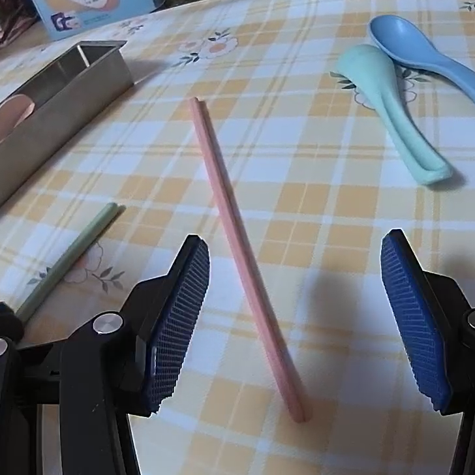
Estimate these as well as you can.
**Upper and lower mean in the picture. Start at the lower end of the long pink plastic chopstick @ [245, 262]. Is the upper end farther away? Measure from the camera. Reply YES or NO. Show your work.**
Ends: upper [194, 97]; lower [304, 421]
Axis, lower to upper (right, down, forward): (-0.23, -0.73, 0.65)
Result: YES

